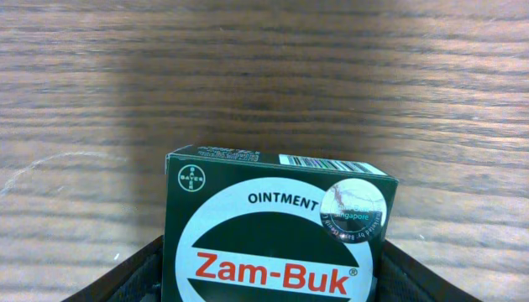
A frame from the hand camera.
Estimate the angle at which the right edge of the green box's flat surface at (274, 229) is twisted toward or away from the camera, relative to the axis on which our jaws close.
0°
